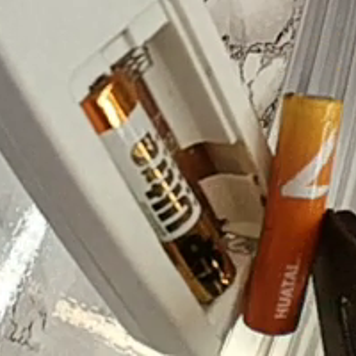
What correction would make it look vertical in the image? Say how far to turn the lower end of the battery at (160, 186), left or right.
Turn it left by 30 degrees.

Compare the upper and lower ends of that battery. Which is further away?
The lower end.

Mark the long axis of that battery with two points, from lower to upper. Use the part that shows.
(223, 294) and (99, 78)

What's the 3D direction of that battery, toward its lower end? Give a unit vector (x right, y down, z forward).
[0.40, 0.74, 0.54]

